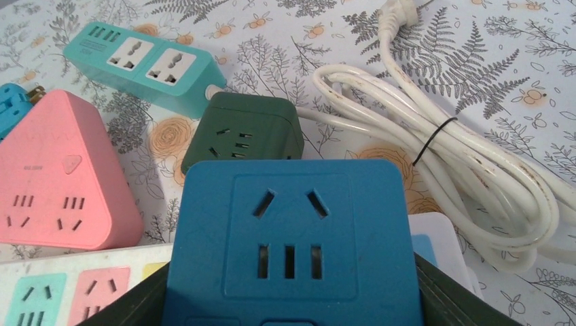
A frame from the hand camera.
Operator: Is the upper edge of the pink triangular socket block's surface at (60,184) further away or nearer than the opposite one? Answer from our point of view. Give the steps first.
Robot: Normal (right, down, forward): (-0.18, -0.28, -0.94)
Result: further away
